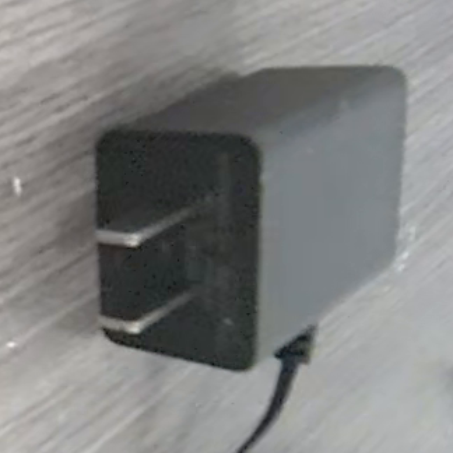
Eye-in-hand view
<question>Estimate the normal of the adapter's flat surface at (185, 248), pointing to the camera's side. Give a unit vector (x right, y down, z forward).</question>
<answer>(-0.27, 0.20, -0.94)</answer>
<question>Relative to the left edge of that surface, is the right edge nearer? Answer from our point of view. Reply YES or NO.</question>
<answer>YES</answer>
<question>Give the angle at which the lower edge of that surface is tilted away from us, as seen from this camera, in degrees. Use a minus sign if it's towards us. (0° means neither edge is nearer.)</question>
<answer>13</answer>
